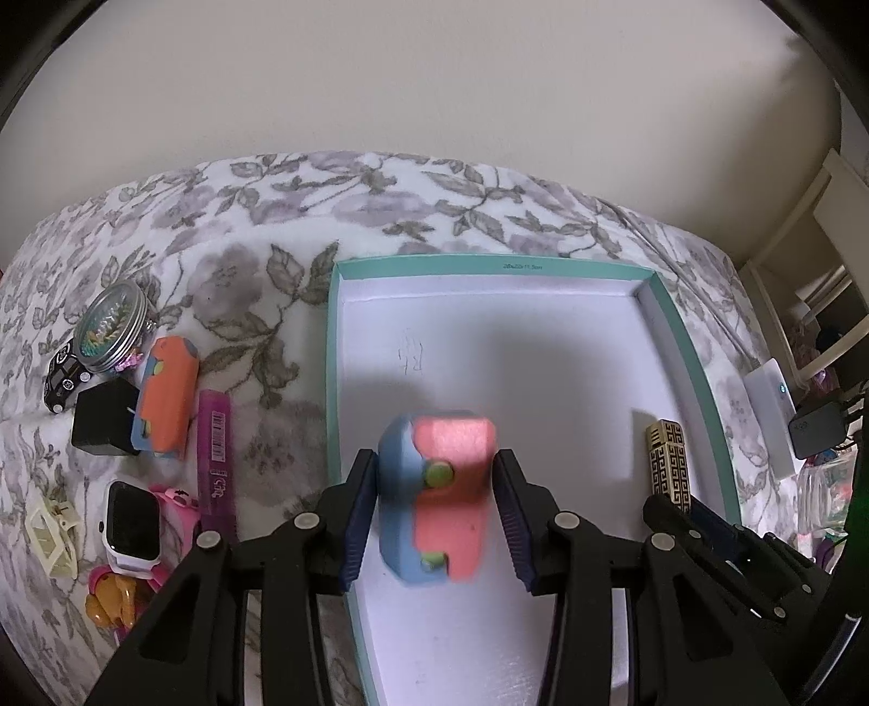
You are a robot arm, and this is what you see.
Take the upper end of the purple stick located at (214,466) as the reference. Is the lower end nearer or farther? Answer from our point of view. Nearer
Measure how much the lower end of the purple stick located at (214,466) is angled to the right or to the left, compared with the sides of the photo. Right by 2°
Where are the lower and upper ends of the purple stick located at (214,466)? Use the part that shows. (220,542) and (215,390)
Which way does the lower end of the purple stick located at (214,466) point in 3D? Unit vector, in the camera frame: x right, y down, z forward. [0.19, 0.87, -0.45]
